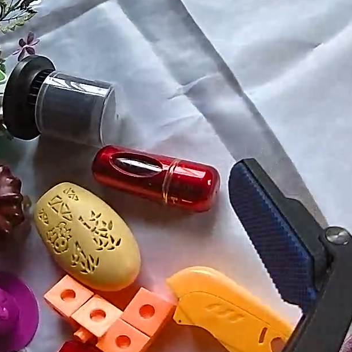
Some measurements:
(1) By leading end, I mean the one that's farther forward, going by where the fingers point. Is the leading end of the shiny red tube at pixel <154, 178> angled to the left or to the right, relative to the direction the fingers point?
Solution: Left.
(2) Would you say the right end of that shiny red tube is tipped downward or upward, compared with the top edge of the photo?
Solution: Down.
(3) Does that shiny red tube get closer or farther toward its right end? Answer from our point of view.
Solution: Closer.
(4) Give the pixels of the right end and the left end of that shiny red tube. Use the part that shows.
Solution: <216, 194> and <93, 160>
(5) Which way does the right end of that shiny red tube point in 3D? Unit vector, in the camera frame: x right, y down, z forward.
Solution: (0.91, 0.25, -0.32)
